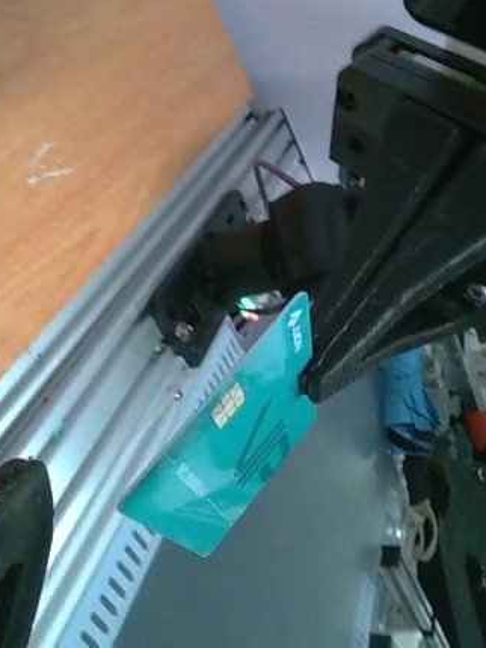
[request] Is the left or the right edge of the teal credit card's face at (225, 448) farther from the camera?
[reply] The right edge
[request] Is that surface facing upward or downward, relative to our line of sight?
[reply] Downward
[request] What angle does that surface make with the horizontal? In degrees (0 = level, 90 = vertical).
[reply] 37°
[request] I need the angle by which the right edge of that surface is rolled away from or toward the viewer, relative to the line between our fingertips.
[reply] Away from the viewer by 47°
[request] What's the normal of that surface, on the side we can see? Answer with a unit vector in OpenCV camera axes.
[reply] [0.72, 0.46, -0.51]
